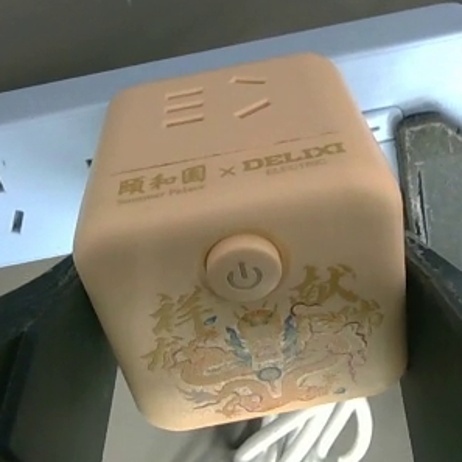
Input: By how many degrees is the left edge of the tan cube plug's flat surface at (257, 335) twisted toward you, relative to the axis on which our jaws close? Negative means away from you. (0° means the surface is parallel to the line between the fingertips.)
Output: 6
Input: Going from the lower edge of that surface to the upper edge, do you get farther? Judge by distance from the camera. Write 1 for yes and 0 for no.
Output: 0
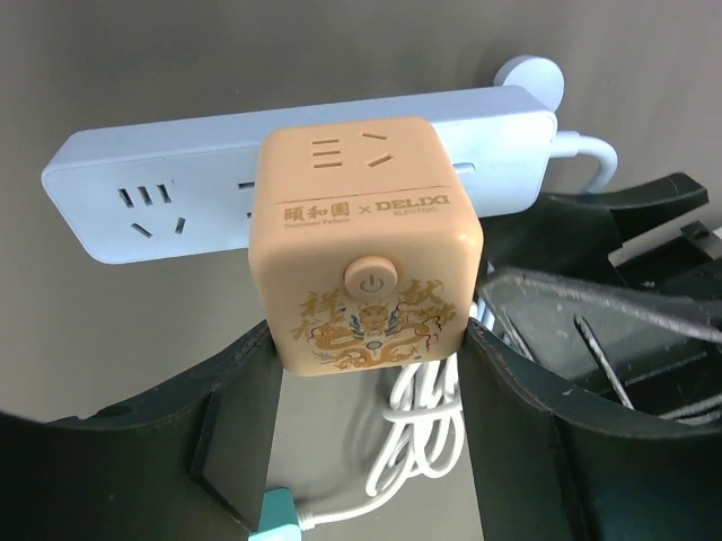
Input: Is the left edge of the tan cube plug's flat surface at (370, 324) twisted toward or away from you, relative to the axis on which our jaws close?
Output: Toward.
